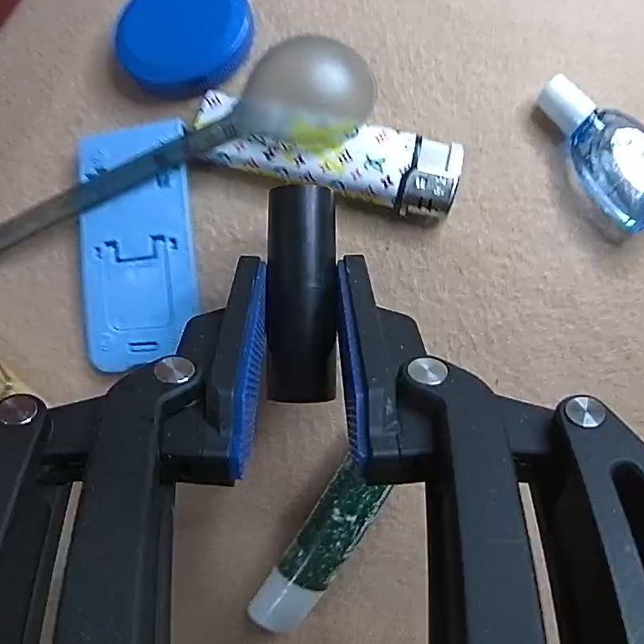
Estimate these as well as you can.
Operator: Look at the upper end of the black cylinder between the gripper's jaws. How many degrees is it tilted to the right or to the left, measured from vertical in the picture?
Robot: Left by 1 degree
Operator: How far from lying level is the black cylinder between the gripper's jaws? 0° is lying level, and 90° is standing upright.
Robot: 8 degrees
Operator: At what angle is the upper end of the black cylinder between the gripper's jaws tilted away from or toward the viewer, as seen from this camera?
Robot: Toward by 1 degree
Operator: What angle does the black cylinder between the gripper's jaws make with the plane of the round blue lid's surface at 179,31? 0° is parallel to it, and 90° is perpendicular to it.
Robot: 5 degrees
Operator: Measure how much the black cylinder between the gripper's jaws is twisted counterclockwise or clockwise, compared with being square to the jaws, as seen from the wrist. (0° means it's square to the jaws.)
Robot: CCW by 1 degree
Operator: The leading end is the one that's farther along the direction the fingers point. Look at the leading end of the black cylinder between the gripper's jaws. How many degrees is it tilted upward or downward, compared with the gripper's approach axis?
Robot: Up by 59 degrees
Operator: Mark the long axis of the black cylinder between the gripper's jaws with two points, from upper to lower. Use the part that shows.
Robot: 298,185 and 300,402
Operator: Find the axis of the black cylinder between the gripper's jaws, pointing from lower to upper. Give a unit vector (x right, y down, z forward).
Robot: (-0.02, -1.00, -0.08)
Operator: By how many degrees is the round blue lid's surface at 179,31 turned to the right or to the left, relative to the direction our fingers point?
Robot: Left by 5 degrees
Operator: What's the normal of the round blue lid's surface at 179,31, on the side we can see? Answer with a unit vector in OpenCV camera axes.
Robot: (-0.03, -0.01, -1.00)
